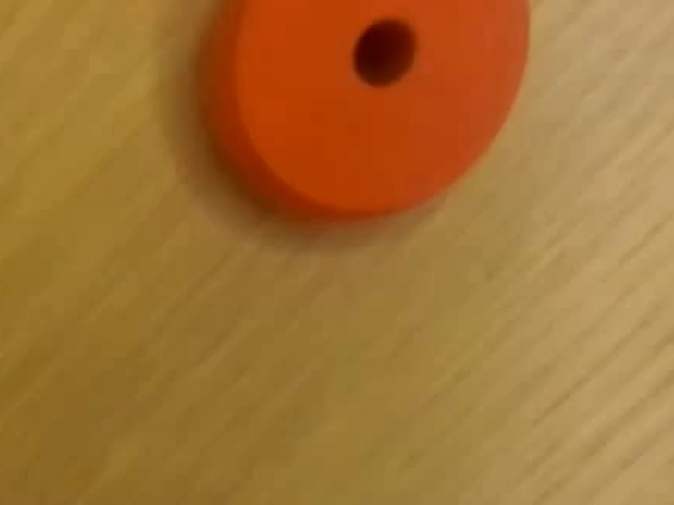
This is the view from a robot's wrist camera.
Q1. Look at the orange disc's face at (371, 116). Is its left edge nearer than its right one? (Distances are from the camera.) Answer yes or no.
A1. Yes

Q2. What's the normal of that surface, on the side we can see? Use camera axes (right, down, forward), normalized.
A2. (0.39, 0.06, -0.92)

